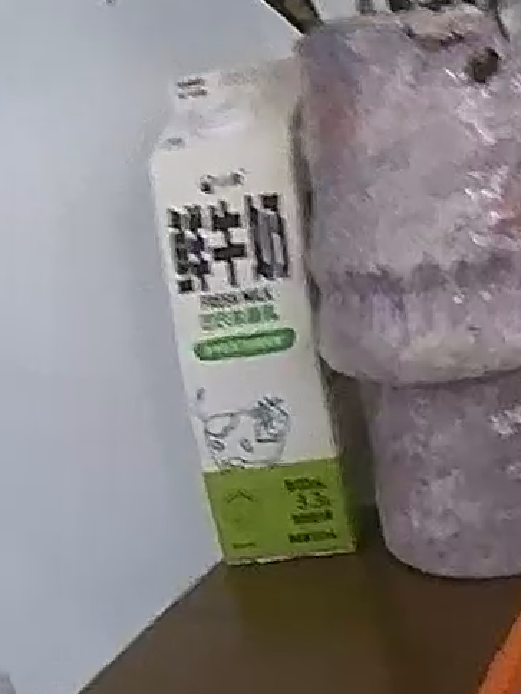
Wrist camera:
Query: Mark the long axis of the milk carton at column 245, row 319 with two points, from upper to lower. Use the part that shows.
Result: column 213, row 72 and column 298, row 563
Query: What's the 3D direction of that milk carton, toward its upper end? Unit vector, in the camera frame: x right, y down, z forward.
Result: [-0.20, -0.97, -0.16]
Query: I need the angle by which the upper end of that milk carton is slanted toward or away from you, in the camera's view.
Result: 8 deg toward me
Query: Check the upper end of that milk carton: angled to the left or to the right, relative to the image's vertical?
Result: to the left
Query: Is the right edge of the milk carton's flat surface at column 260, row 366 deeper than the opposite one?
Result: no
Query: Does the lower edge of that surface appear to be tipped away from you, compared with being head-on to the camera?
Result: yes
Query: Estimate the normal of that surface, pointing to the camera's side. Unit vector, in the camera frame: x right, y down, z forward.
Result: [-0.30, 0.22, -0.93]
